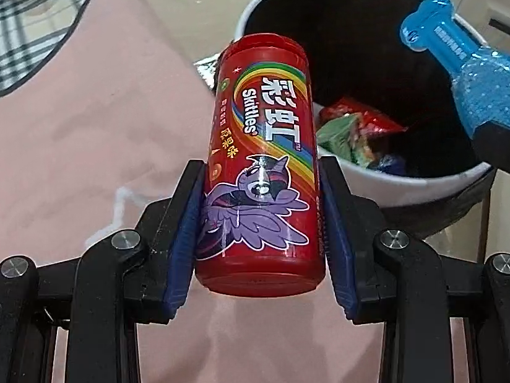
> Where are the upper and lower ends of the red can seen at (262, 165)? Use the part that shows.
(264, 33) and (259, 296)
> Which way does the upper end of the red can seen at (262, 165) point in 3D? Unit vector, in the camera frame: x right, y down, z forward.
x=0.03, y=-0.89, z=0.46
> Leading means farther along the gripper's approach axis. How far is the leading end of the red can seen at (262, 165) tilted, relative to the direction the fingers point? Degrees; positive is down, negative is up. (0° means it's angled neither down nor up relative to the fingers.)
-29
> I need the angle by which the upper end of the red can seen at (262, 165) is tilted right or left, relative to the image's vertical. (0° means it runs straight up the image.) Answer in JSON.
{"direction": "right", "degrees": 1}
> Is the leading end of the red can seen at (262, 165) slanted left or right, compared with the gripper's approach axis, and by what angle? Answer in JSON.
{"direction": "right", "degrees": 2}
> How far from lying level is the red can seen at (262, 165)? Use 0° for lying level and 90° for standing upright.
3°
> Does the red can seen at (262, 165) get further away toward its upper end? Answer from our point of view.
yes
